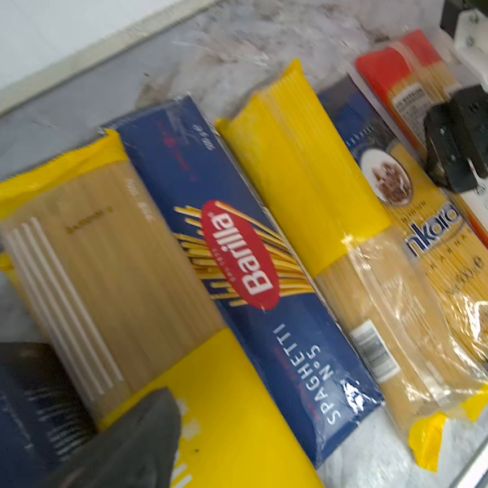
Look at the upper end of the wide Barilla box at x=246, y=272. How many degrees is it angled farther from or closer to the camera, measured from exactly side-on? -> 12° farther from the camera
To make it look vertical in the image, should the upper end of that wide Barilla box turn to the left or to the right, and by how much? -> turn it 31° to the right
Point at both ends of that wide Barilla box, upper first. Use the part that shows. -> x=146, y=106 and x=347, y=437
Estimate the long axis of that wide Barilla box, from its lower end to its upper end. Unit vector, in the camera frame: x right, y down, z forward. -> (-0.52, -0.82, 0.23)
